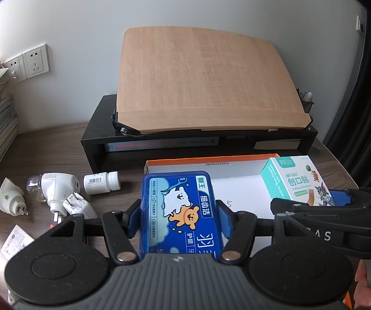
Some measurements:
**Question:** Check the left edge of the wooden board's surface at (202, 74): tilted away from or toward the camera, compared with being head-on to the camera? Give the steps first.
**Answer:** Normal (right, down, forward): x=0.15, y=-0.25, z=-0.96
Result: Toward.

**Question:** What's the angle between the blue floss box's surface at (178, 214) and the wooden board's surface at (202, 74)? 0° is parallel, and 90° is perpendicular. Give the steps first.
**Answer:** Normal (right, down, forward): x=0.02, y=-0.68, z=-0.74
Other normal: x=0.15, y=-0.25, z=-0.96
Result: 29°.

